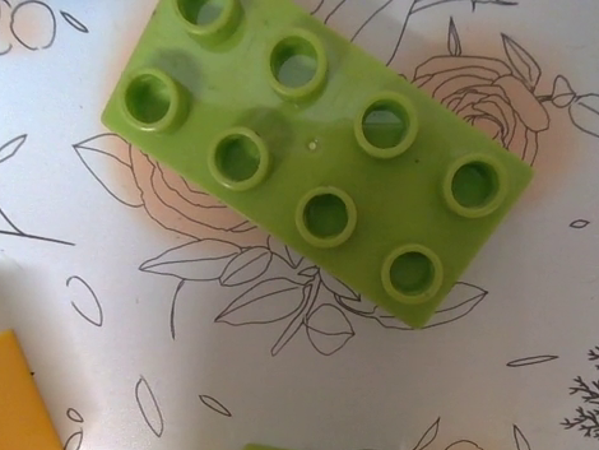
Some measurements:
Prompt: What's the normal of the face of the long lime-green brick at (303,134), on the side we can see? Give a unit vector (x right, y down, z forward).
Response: [-0.11, 0.02, -0.99]

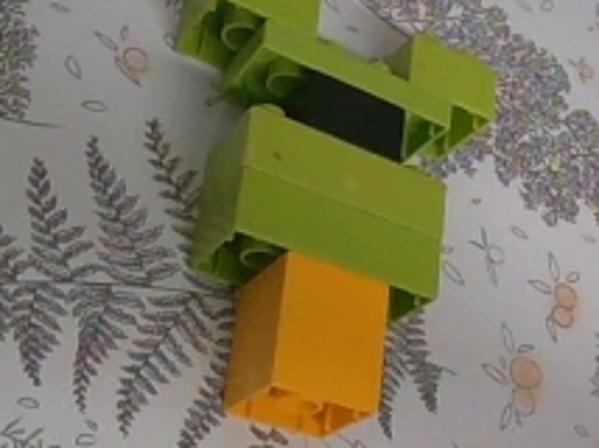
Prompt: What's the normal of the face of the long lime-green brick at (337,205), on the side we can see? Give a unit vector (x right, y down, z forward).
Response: [0.44, -0.36, -0.82]

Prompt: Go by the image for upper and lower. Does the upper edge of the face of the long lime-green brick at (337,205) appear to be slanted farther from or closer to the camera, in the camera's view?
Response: Farther from the camera.

